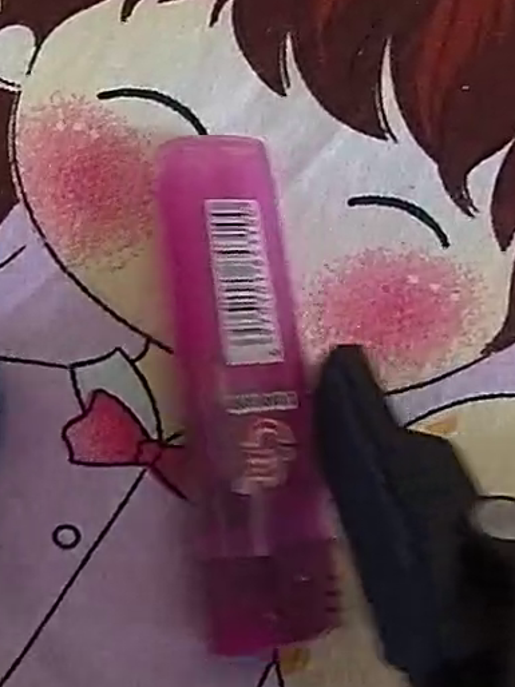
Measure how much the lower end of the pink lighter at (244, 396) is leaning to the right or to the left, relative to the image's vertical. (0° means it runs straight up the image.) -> 7° right
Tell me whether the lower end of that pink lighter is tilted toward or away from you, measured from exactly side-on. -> toward
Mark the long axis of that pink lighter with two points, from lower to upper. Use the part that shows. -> (275, 656) and (207, 134)
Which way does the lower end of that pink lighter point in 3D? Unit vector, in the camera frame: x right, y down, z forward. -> (0.14, 0.97, -0.21)
